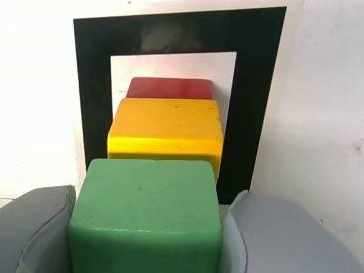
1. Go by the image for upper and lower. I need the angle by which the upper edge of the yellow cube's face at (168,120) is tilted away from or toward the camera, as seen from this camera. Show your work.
Normal (right, down, forward): (0.06, -0.91, -0.41)
Result: 68 deg away
